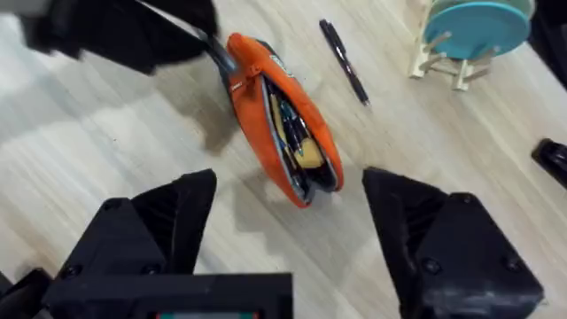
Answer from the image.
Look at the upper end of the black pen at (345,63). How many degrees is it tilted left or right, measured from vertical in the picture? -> Left by 27°
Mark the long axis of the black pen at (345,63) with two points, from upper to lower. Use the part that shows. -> (322,19) and (367,105)
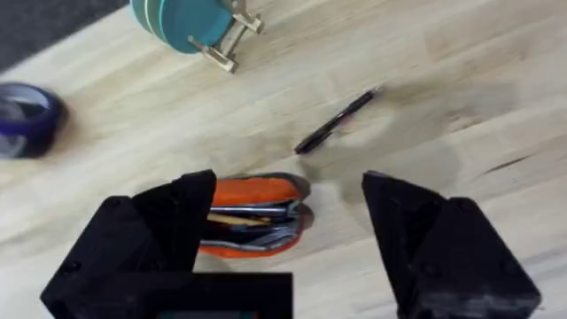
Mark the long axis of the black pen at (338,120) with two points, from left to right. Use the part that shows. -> (297,154) and (381,85)
